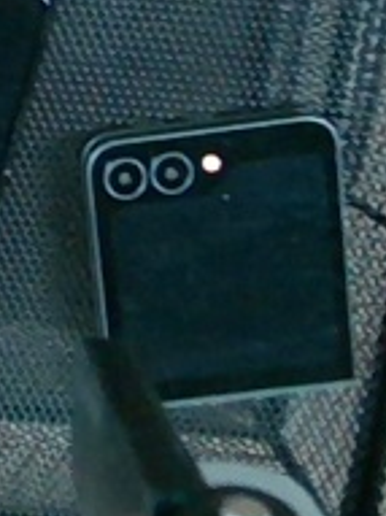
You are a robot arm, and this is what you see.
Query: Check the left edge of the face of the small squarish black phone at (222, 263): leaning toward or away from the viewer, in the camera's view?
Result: toward
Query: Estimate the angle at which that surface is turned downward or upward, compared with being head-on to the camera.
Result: 23 degrees down
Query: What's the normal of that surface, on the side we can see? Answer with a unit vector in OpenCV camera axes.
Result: (0.31, 0.37, -0.88)
